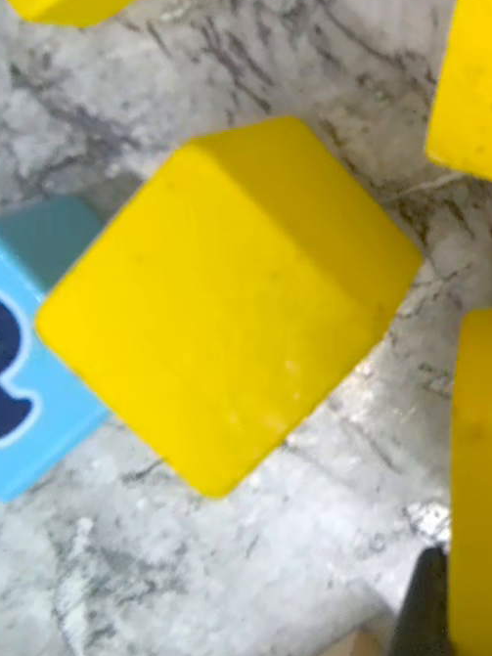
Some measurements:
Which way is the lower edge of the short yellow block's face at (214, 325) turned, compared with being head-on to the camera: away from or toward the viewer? away from the viewer
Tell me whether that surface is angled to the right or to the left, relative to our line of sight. to the left
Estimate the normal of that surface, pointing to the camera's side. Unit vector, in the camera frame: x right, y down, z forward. (-0.39, 0.35, -0.85)
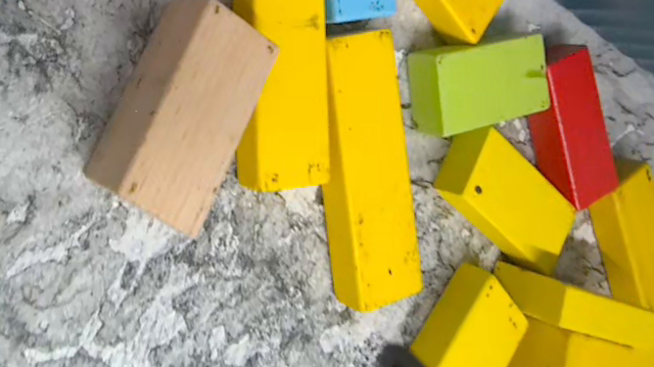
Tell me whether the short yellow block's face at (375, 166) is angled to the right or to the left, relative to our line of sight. to the right
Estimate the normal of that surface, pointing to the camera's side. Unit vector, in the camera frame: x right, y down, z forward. (0.62, 0.16, -0.76)
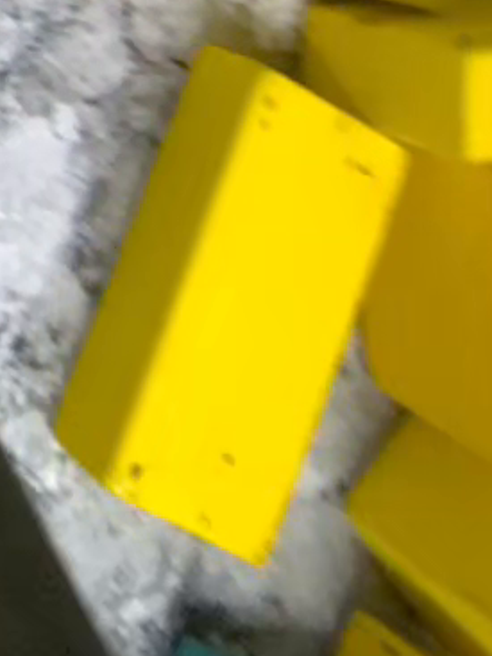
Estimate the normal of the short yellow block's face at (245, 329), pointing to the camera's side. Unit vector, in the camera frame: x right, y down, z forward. (0.60, 0.34, -0.72)
